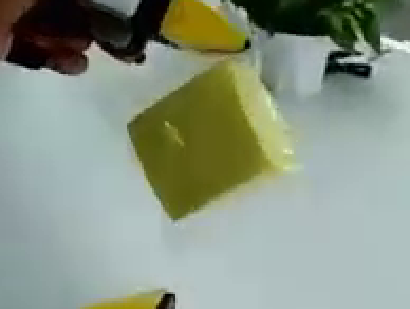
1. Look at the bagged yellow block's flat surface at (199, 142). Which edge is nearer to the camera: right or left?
Right
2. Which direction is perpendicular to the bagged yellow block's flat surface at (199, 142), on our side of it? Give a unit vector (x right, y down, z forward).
(-0.48, 0.07, -0.87)
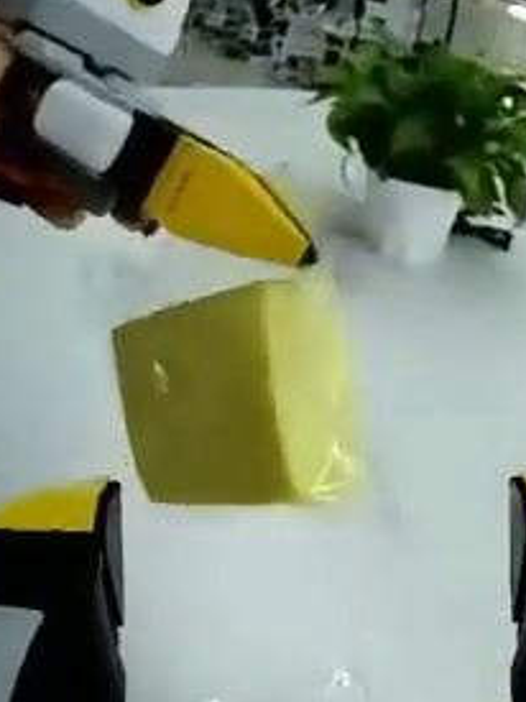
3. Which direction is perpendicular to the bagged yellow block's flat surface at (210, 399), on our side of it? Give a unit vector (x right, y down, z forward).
(-0.64, 0.11, -0.76)
